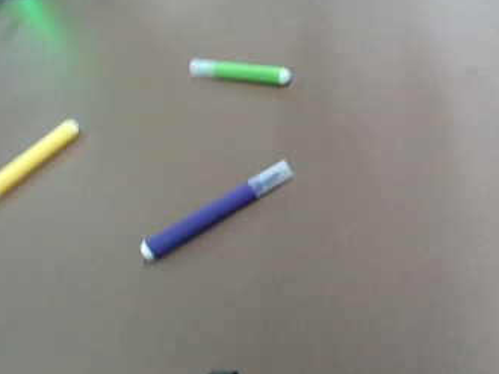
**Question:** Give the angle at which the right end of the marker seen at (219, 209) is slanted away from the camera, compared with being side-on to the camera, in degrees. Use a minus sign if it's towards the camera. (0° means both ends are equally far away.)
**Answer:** 1

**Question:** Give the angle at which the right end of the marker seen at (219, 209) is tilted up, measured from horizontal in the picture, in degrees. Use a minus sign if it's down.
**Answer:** 31

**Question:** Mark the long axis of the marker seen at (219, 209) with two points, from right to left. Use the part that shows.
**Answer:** (289, 167) and (142, 256)

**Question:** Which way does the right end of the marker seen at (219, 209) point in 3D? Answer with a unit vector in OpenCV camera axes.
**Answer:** x=0.84, y=-0.53, z=0.08

